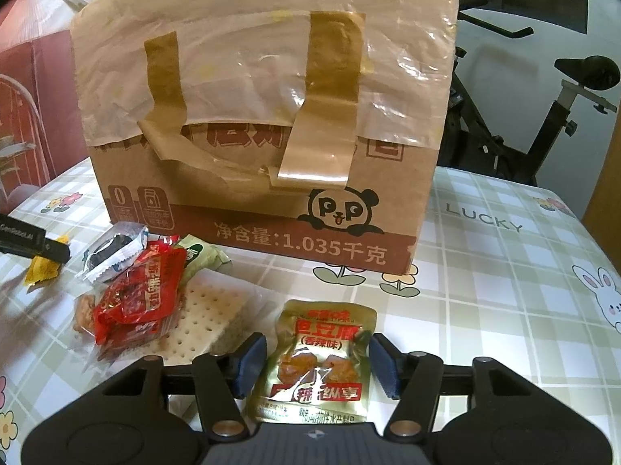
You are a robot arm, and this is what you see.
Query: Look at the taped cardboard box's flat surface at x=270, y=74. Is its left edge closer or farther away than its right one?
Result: farther away
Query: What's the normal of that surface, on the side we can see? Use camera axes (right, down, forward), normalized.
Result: (-0.25, 0.56, -0.79)
